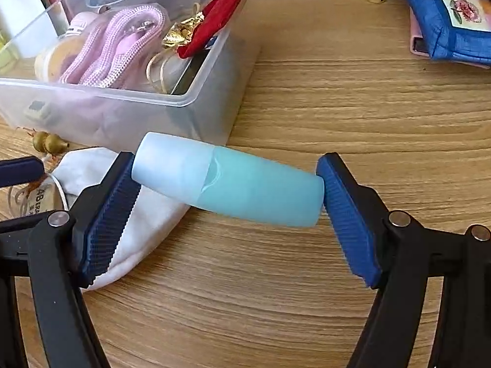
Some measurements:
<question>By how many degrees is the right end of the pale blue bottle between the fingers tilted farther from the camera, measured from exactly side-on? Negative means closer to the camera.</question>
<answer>2</answer>
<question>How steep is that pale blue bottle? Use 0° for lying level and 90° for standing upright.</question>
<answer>21°</answer>
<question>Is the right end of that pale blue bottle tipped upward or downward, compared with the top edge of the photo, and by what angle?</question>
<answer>17° down</answer>
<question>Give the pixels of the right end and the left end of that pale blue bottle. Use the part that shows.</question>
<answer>(x=323, y=208) and (x=136, y=151)</answer>
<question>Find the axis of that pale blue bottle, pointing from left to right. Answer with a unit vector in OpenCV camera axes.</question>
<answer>x=0.95, y=0.29, z=0.08</answer>
